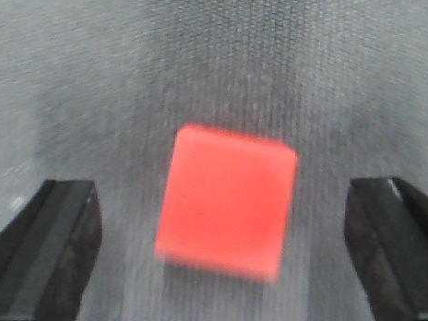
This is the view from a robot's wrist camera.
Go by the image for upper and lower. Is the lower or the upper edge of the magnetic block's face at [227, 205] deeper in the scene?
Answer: the lower edge
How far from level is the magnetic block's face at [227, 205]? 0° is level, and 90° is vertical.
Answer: 2°
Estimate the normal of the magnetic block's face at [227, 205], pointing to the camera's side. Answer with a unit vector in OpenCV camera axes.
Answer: [-0.04, 0.14, -0.99]
